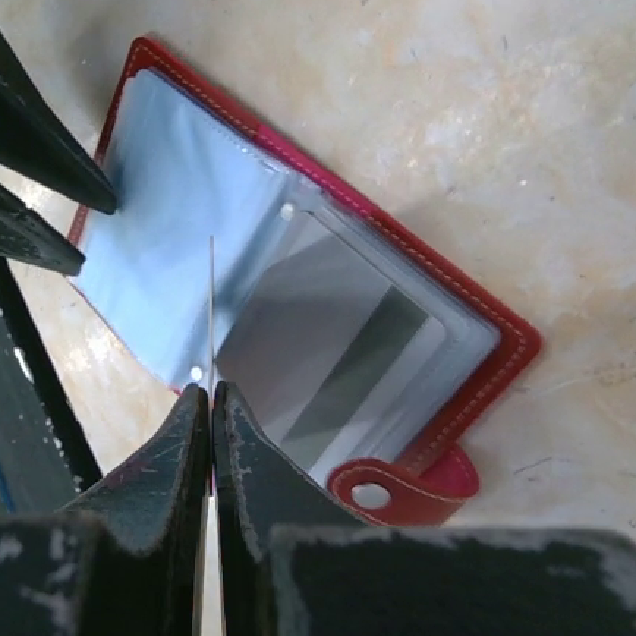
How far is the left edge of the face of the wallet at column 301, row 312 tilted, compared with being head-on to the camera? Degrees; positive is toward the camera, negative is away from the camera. -35
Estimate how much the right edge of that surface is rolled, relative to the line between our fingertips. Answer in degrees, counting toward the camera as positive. 40
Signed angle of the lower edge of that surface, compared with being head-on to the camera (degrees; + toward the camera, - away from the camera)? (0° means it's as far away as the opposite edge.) -13
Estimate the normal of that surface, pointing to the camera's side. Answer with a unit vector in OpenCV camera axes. [-0.53, 0.20, -0.82]
